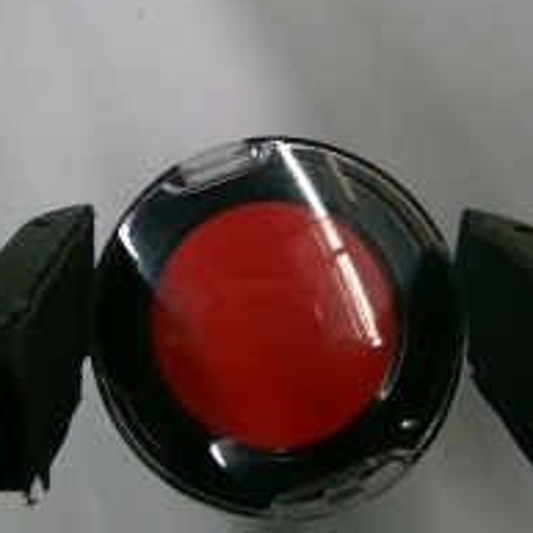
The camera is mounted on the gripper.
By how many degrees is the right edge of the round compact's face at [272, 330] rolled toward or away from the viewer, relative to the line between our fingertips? 0°.
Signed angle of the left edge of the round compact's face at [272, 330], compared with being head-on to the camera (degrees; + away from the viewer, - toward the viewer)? -5
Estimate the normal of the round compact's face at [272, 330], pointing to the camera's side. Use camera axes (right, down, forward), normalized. [0.09, -0.08, -0.99]
